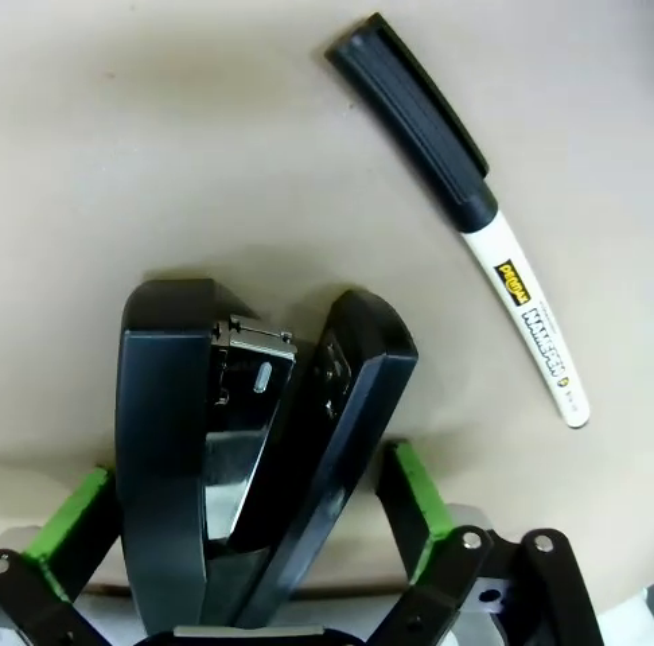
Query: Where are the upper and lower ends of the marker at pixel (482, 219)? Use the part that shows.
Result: (350, 31) and (579, 427)
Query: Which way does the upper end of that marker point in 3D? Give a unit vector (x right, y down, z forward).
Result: (-0.59, -0.62, -0.52)
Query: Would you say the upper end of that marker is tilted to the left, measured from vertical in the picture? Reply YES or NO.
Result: YES
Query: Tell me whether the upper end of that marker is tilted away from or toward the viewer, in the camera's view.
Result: toward
